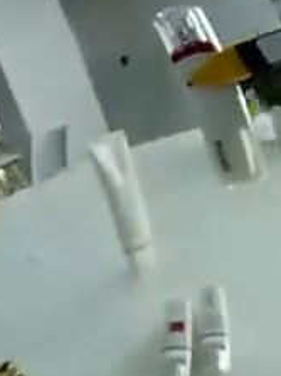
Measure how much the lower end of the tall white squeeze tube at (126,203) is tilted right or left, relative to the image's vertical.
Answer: Right by 17 degrees
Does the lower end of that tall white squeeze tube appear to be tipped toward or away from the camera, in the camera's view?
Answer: Away
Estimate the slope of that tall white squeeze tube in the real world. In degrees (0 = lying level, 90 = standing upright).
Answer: 89 degrees
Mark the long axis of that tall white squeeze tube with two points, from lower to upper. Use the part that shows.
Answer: (145,273) and (104,135)
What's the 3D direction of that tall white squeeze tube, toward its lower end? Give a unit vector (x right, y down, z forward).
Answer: [0.24, 0.93, 0.27]
